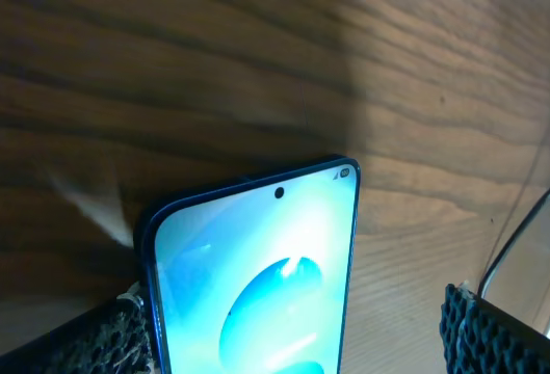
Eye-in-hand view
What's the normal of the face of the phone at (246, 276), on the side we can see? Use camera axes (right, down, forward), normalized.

x=0.55, y=0.25, z=-0.80

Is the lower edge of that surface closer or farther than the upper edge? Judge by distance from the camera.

farther

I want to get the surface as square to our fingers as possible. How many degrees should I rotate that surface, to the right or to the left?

turn it left by 38 deg

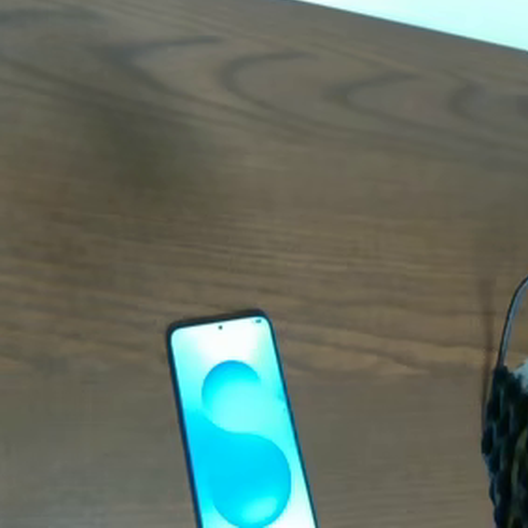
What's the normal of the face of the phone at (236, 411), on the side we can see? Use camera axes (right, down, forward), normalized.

x=0.34, y=-0.31, z=-0.89

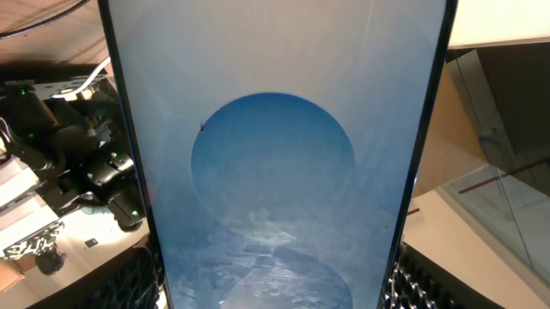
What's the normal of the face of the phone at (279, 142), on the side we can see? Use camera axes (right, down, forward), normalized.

x=-0.03, y=0.36, z=-0.93

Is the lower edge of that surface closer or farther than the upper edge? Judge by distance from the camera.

farther

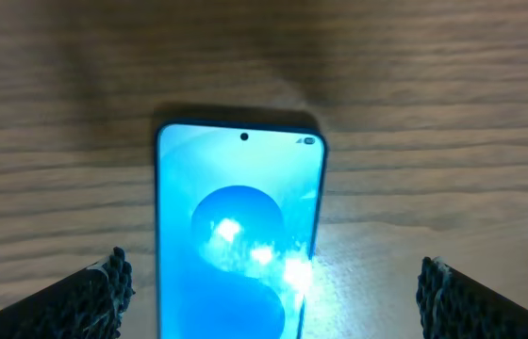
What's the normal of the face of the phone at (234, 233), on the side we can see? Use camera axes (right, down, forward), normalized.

x=0.09, y=0.27, z=-0.96

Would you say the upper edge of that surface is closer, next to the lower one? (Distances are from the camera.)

yes

